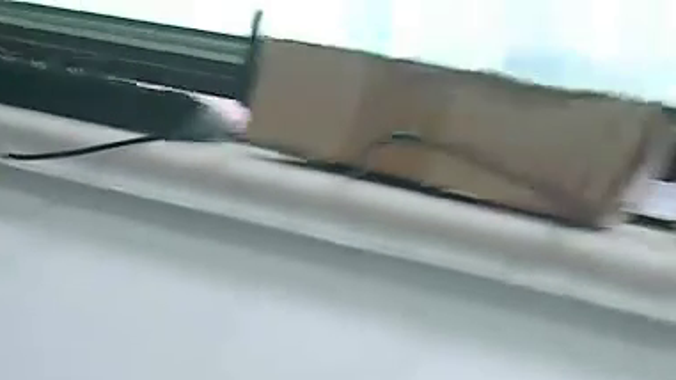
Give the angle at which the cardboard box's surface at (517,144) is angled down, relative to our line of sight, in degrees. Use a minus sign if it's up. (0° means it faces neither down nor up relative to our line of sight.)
-4
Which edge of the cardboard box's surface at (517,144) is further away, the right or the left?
left
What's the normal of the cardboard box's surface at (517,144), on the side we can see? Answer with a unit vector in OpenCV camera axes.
[-0.42, -0.03, -0.91]
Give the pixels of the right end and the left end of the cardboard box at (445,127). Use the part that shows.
(657,183) and (254,79)
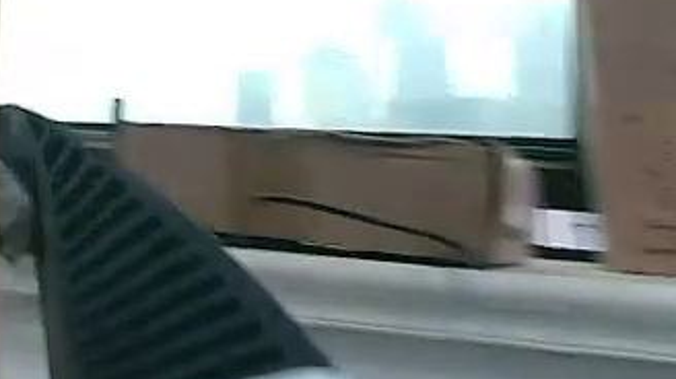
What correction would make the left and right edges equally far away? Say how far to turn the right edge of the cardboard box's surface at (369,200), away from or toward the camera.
turn it 16 degrees away from the camera
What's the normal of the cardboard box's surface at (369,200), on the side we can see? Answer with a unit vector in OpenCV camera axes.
[-0.31, -0.04, -0.95]
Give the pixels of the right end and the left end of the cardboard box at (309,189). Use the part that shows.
(534,226) and (112,156)
